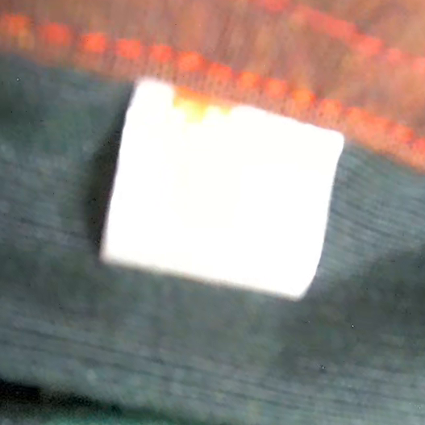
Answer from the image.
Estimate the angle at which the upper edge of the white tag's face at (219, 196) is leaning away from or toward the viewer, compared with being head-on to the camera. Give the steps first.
Normal (right, down, forward): (0.20, -0.05, -0.98)
Result: Away by 4°
